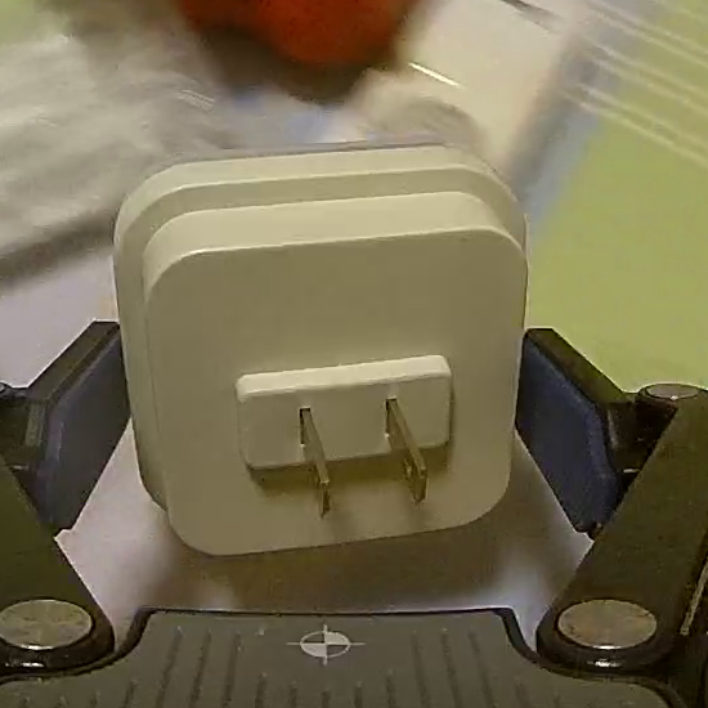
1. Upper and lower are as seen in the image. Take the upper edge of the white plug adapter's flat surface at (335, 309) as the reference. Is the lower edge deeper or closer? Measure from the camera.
Deeper.
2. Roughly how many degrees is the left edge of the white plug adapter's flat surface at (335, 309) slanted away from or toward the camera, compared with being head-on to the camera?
Toward by 8°.
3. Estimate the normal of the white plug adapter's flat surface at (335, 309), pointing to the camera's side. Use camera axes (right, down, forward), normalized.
[0.14, 0.44, -0.89]
